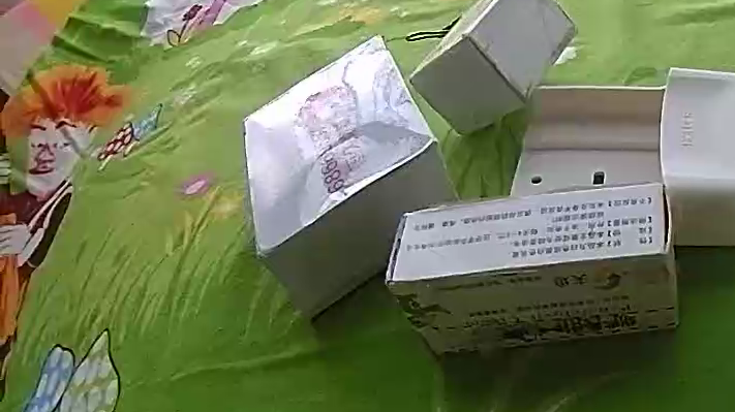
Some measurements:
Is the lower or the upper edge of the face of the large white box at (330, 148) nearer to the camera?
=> The lower edge
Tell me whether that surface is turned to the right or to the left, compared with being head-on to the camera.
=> To the left
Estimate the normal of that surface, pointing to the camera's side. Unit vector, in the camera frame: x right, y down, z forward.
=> (-0.41, -0.66, -0.63)
